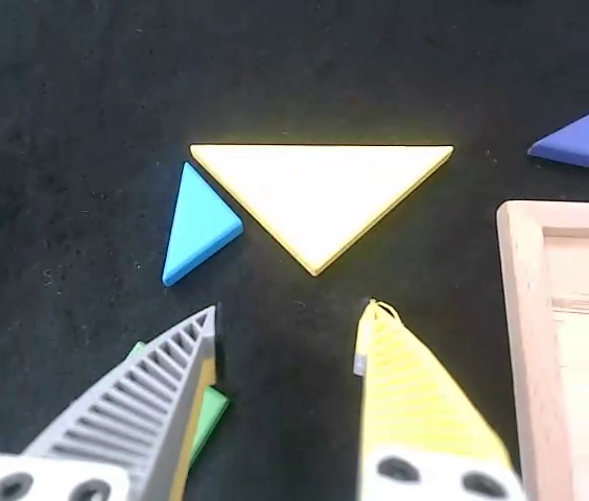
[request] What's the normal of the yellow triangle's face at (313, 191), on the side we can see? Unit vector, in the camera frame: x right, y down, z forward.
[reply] [0.02, -0.36, -0.93]
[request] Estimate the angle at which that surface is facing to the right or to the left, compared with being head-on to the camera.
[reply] 4° to the right.
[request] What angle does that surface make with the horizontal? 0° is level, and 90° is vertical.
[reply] 1°.
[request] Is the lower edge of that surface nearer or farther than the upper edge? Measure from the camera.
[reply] Nearer.
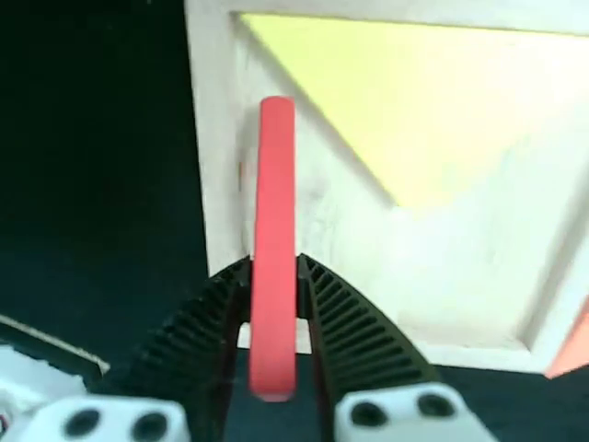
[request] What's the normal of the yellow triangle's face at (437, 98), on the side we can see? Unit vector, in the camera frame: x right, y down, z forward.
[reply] [-0.02, 0.54, -0.84]
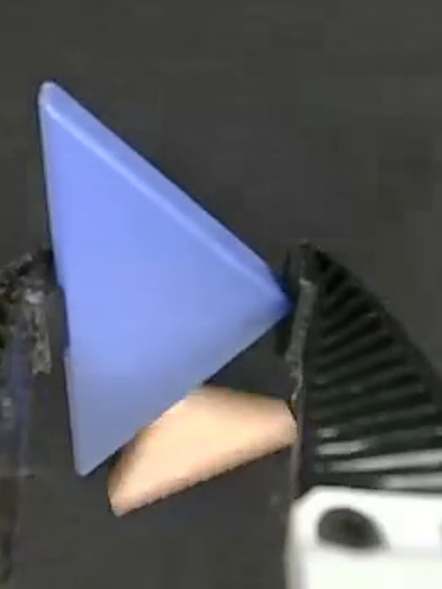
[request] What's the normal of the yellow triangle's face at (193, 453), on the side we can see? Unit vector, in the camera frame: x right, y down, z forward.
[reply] [0.28, 0.50, -0.82]
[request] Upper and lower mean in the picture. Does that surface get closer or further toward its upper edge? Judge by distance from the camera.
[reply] Closer.
